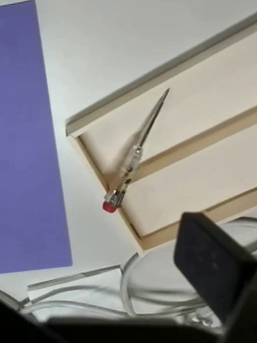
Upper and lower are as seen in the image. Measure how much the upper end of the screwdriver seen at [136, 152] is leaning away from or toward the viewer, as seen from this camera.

away from the viewer by 5°

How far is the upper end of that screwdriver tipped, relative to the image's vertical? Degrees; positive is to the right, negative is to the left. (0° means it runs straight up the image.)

24

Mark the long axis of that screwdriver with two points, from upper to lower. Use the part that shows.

[165, 87] and [109, 212]

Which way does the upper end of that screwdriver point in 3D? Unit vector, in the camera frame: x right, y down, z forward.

(0.39, -0.92, 0.04)

